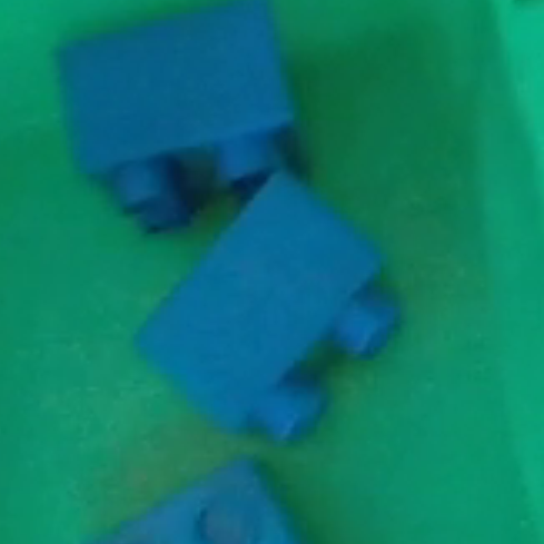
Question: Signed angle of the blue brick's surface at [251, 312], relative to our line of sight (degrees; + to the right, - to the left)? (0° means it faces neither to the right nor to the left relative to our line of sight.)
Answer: -5

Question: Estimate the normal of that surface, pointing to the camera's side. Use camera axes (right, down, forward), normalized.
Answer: x=-0.07, y=-0.12, z=-0.99

